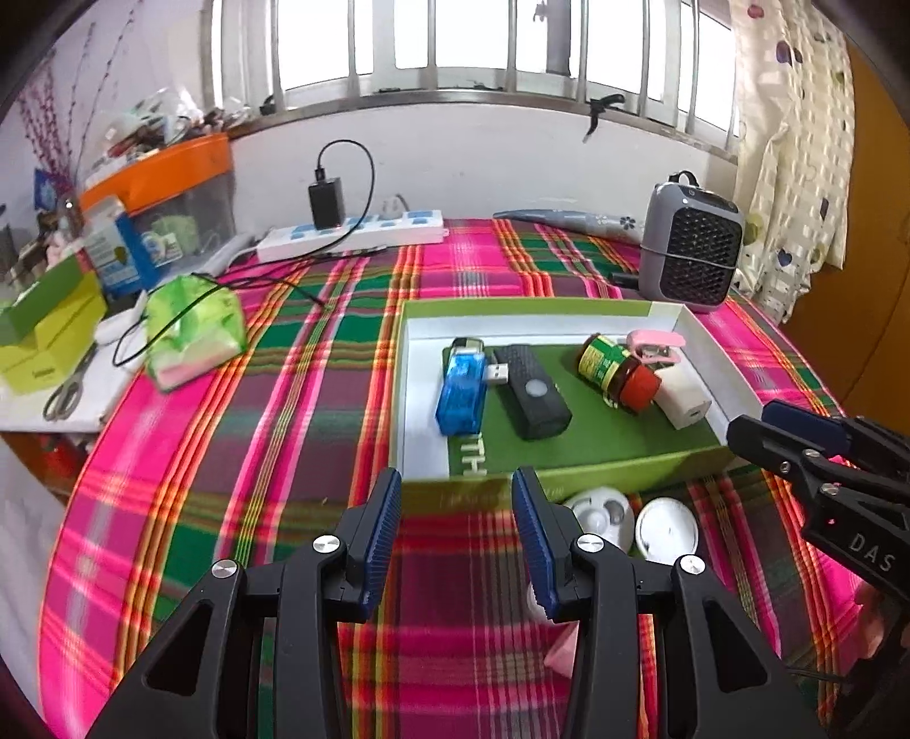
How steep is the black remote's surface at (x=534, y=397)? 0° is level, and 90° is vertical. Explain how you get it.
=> Normal (right, down, forward): (0.02, -0.73, -0.68)
Up: (0.00, -0.75, -0.67)
Result: 2°.
